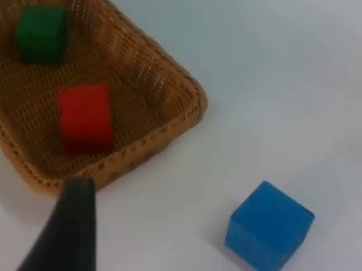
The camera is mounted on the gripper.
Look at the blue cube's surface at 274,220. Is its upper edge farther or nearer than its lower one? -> farther
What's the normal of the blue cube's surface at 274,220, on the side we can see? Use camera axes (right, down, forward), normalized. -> [0.05, -0.59, -0.81]
